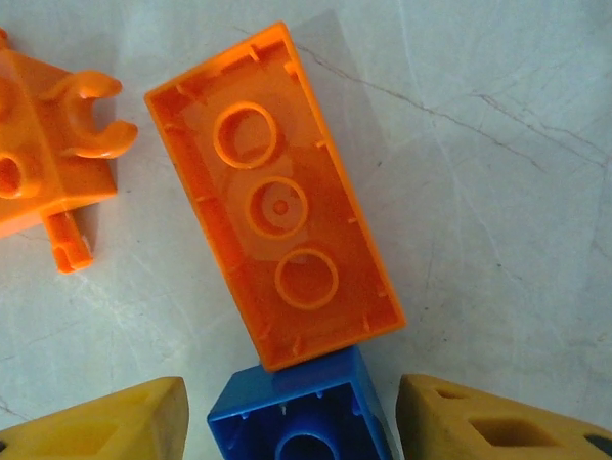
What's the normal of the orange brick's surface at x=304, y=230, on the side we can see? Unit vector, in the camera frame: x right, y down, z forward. (-0.07, 0.09, -0.99)
